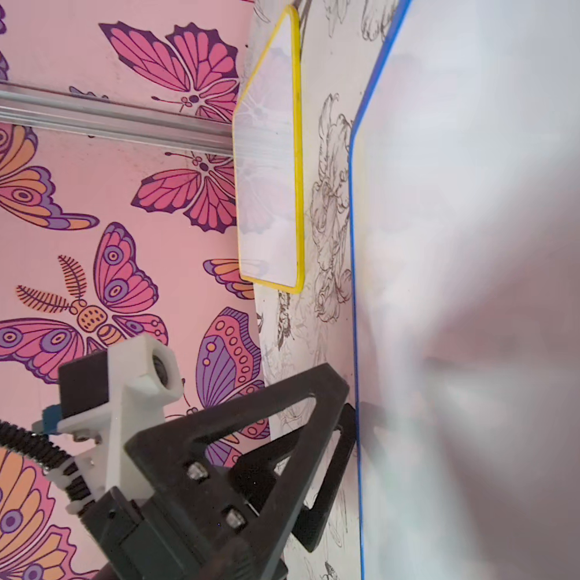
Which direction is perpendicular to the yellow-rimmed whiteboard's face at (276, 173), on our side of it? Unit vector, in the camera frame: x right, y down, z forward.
[-0.96, 0.03, -0.27]
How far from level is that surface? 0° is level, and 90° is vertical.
1°
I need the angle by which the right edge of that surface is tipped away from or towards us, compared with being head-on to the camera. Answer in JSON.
{"direction": "towards", "degrees": 76}
